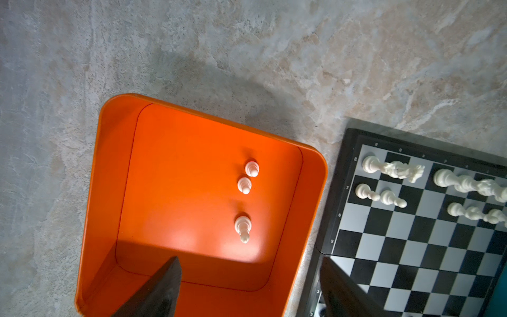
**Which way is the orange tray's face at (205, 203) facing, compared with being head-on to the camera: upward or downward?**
Downward.

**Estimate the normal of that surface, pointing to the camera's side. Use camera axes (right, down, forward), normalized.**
(0.12, 0.14, -0.98)

